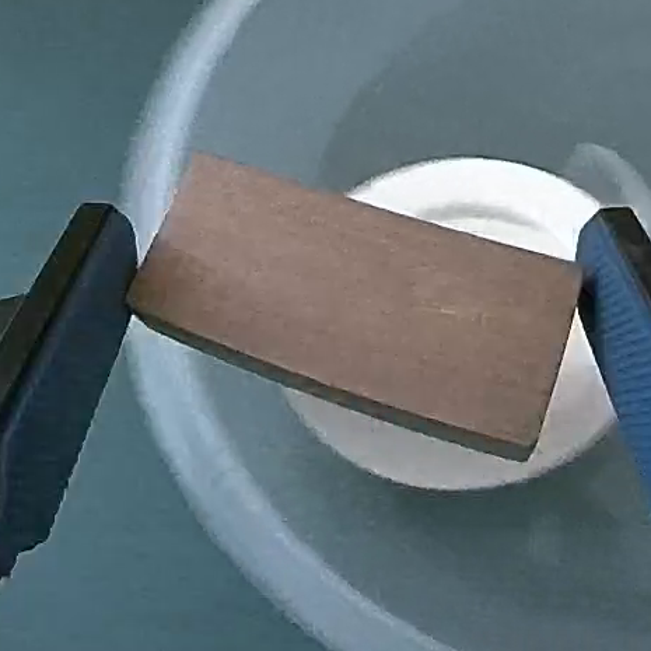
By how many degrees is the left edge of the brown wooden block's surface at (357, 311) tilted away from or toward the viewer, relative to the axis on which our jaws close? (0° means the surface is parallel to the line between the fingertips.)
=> 6° away.
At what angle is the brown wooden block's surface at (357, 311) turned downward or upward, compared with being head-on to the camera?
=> 15° up.
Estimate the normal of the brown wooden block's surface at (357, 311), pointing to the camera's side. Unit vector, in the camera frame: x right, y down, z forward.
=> [-0.13, -0.24, -0.96]
